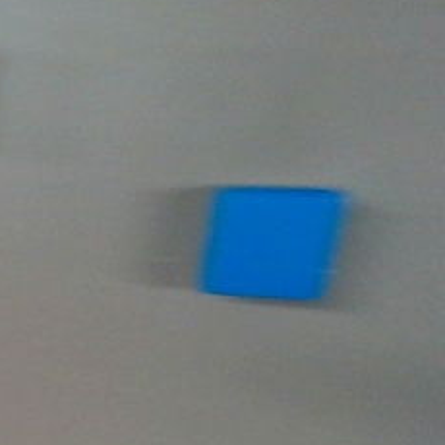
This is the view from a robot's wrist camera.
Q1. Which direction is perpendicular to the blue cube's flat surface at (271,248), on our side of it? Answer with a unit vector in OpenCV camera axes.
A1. x=0.03, y=0.09, z=-1.00

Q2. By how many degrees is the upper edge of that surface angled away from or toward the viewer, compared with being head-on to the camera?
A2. 7 degrees toward

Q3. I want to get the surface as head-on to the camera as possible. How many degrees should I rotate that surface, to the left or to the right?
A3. turn it 5 degrees left

